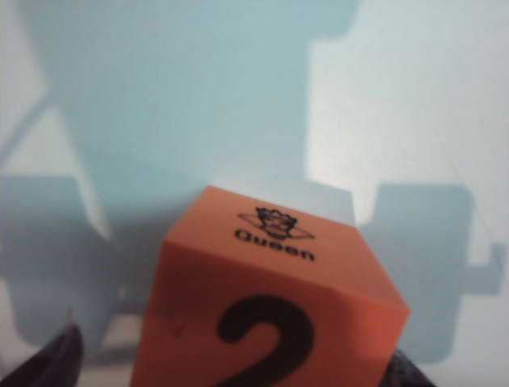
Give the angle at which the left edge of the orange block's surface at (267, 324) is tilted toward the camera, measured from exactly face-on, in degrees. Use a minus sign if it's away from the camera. -1
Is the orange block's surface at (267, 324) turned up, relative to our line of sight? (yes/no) No.
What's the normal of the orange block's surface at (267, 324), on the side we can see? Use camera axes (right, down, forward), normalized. x=-0.04, y=0.22, z=-0.98
